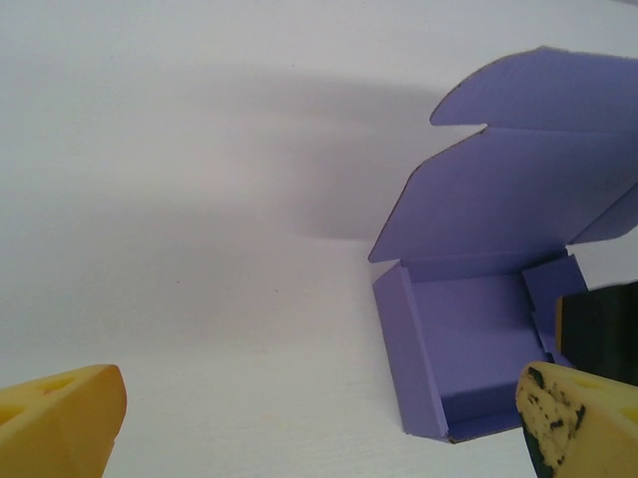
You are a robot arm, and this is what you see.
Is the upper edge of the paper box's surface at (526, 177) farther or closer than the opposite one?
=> closer
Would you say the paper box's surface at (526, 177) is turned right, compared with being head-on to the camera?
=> yes
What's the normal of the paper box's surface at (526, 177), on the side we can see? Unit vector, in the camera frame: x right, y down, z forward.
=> [0.18, 0.83, -0.53]
